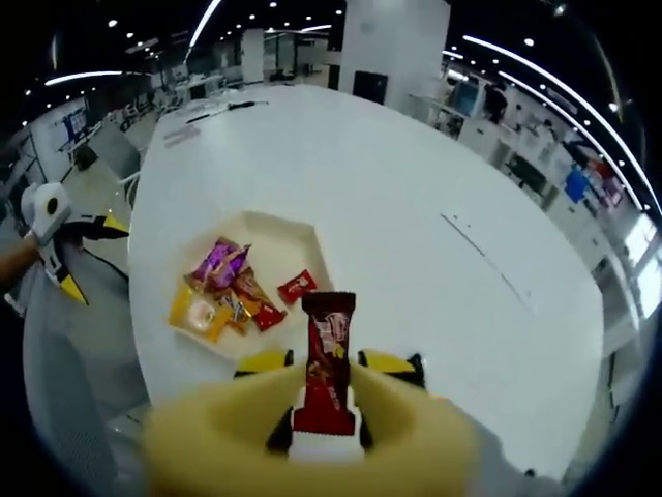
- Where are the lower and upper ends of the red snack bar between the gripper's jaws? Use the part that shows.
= (324, 434) and (332, 292)
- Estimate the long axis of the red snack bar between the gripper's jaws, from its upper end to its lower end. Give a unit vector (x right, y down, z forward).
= [-0.04, 0.83, -0.56]
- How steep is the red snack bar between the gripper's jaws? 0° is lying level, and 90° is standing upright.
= 5°.
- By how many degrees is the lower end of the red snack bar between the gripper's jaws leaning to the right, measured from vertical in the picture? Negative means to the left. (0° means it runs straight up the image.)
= -3
